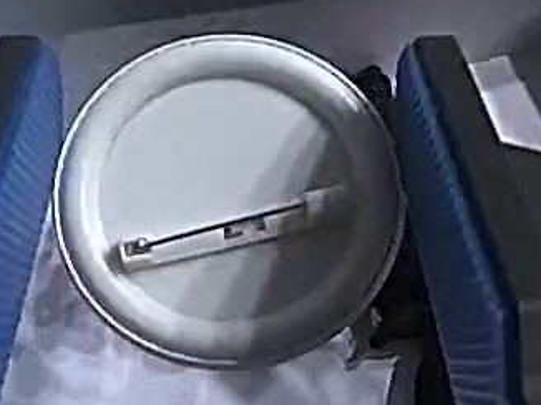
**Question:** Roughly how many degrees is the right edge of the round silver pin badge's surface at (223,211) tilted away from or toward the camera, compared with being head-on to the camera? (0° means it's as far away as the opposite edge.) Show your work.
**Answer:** Normal (right, down, forward): (0.00, -0.22, -0.98)
Result: toward by 3 degrees

